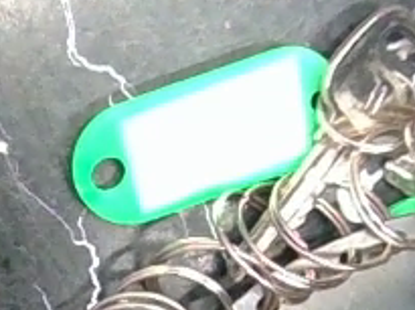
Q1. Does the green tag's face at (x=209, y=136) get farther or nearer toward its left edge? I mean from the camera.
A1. Nearer.

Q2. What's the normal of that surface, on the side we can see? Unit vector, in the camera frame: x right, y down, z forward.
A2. [0.25, 0.09, -0.96]

